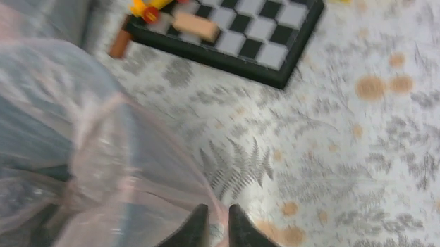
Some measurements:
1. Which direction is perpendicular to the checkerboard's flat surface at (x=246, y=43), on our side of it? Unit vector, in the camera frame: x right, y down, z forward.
x=-0.28, y=-0.34, z=-0.90
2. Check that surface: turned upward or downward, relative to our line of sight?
Up
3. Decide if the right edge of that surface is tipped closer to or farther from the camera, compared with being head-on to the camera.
Closer
